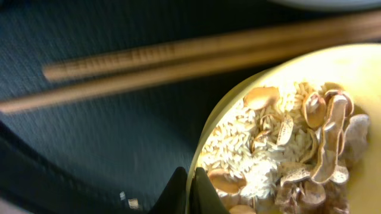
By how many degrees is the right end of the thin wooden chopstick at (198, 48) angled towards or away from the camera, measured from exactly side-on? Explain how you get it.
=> Ends: right (380, 17); left (44, 75)
Axis, left to right (right, down, forward): [0.99, -0.13, -0.11]
Result: Towards by 2°
